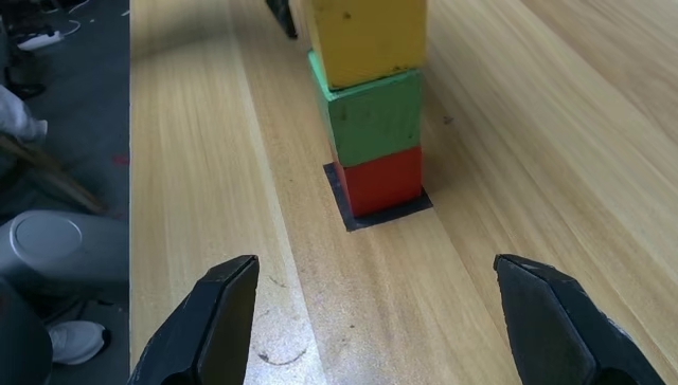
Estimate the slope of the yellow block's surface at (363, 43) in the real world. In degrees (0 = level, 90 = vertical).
88°

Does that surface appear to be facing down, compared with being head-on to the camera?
yes

